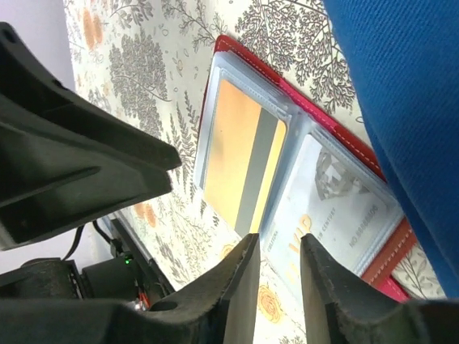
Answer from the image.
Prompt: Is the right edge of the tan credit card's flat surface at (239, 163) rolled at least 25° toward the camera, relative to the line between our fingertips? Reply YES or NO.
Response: YES

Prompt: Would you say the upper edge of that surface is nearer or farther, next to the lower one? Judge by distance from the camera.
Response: Nearer.

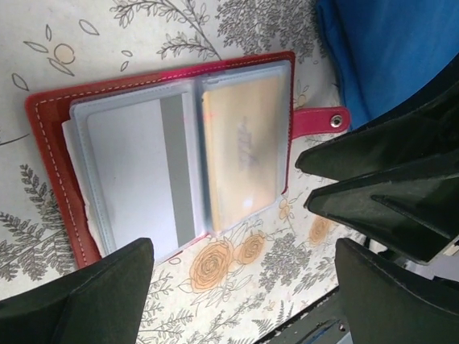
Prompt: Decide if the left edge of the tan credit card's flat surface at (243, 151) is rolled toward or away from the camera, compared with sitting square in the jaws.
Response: Toward.

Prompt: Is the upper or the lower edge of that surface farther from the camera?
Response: Lower.

